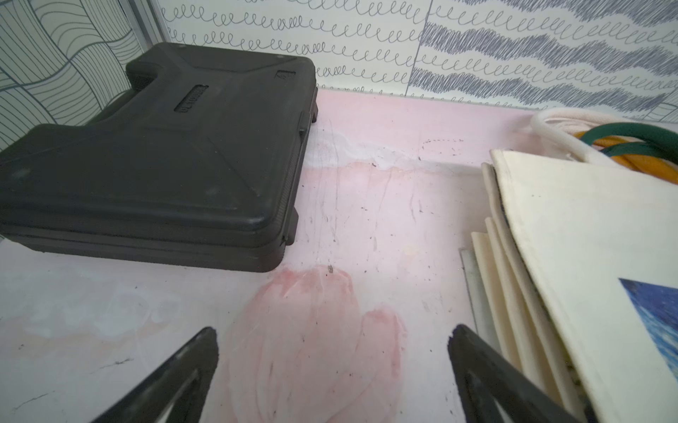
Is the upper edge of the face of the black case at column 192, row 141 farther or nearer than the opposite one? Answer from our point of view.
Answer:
Farther.
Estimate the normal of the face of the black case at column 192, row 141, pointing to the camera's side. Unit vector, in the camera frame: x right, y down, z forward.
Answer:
(0.08, -0.63, -0.77)
